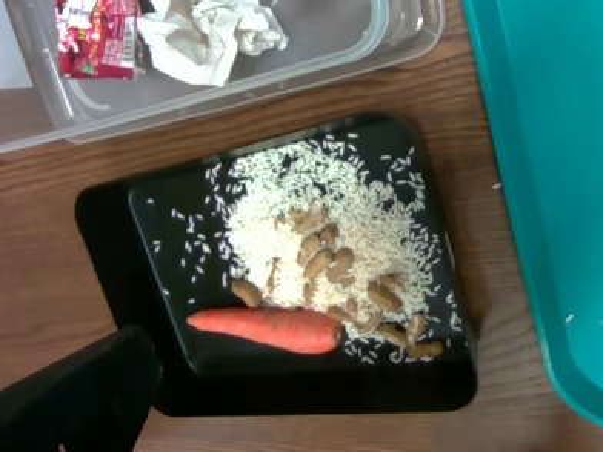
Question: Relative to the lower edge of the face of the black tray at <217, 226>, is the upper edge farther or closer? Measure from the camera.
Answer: Closer.

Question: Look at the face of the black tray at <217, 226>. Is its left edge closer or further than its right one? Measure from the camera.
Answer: Further.

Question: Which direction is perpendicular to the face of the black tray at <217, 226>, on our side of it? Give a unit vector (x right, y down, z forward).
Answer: x=-0.49, y=0.31, z=-0.81

